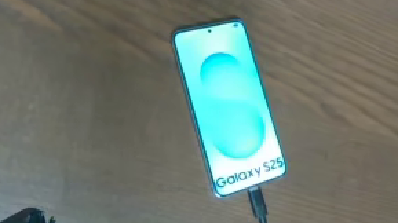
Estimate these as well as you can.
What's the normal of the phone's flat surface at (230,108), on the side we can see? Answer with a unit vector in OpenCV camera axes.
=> x=0.24, y=-0.13, z=-0.96
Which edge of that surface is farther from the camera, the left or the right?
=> right
